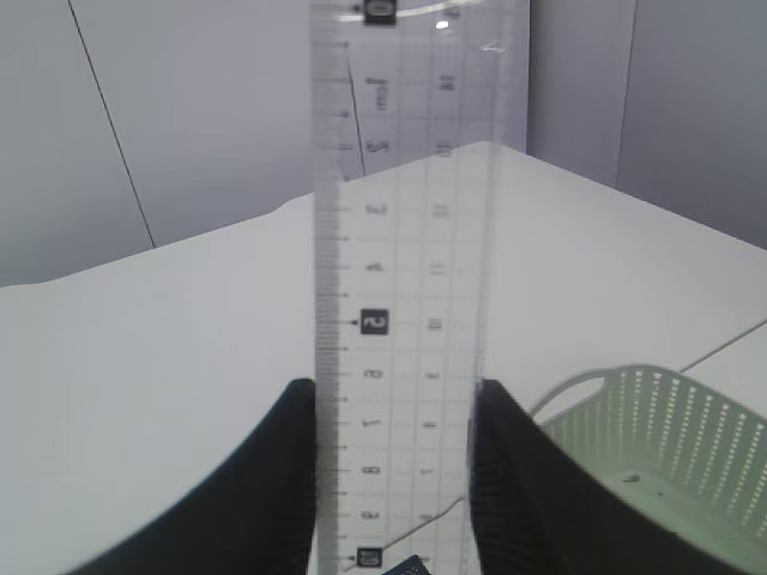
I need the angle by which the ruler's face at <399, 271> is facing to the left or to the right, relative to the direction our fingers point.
2° right
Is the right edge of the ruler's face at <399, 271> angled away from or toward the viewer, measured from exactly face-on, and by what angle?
3° away
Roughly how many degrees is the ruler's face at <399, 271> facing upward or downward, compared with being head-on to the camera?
14° down
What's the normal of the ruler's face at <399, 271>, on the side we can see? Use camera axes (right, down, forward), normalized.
[0.02, 0.27, -0.96]
